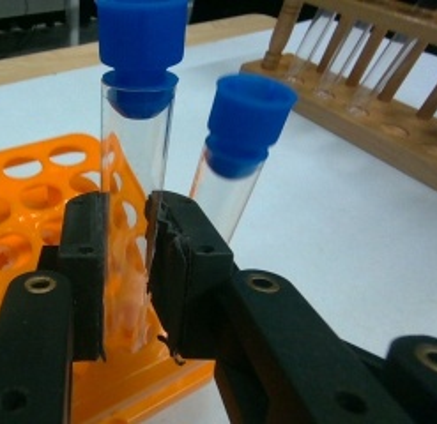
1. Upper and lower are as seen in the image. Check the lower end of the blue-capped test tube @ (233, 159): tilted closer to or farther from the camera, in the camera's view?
farther
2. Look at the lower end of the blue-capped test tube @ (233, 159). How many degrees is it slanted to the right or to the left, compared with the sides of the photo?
left by 18°
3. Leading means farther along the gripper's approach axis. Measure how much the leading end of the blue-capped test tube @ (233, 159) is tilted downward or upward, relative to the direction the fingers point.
down by 61°
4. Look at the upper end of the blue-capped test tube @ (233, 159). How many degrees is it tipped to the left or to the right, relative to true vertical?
left by 2°
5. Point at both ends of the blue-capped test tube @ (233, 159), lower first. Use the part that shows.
(208, 235) and (259, 76)
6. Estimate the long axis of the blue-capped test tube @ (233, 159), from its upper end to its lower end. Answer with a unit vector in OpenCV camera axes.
(-0.22, 0.69, 0.69)
